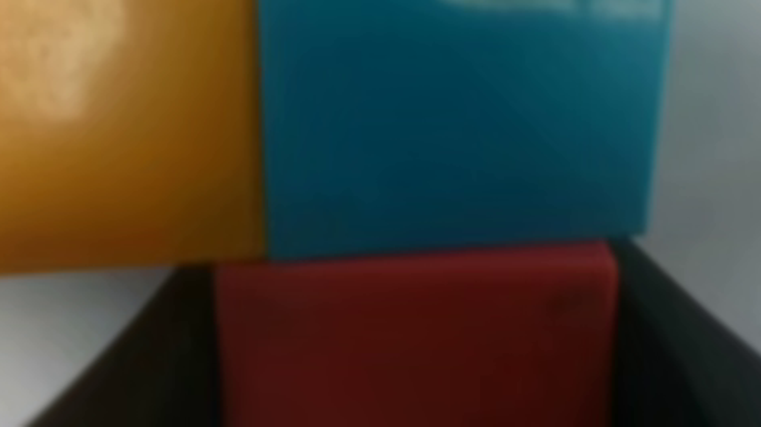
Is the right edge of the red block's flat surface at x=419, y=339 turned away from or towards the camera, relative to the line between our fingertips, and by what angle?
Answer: Away by 3°.
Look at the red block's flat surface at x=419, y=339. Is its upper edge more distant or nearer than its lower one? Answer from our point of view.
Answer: Nearer.
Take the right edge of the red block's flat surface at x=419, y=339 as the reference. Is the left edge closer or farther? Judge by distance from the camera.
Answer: Closer.
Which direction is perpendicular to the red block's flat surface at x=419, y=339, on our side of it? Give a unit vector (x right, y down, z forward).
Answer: [0.10, 0.48, -0.87]
